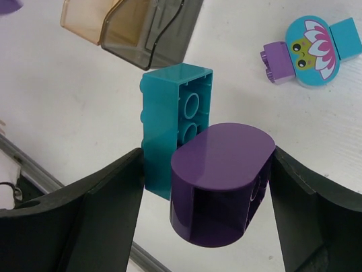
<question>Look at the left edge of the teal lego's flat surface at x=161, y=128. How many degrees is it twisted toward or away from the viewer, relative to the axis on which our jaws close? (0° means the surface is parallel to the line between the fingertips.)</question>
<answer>23 degrees away from the viewer</answer>
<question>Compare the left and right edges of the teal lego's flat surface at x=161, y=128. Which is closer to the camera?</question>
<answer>The right edge</answer>
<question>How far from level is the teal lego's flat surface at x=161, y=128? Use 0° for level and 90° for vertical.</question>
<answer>14 degrees</answer>
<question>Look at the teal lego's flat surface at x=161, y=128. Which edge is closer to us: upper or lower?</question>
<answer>The upper edge</answer>
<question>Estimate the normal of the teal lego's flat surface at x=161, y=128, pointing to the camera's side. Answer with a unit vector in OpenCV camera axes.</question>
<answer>[-0.50, 0.40, -0.76]</answer>
